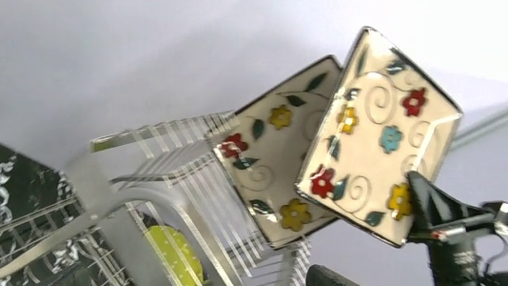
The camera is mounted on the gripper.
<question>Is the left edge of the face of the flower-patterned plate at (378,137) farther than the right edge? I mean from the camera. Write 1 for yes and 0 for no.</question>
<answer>0</answer>
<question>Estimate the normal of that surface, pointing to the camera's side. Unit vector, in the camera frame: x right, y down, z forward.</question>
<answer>x=0.49, y=-0.08, z=-0.87</answer>
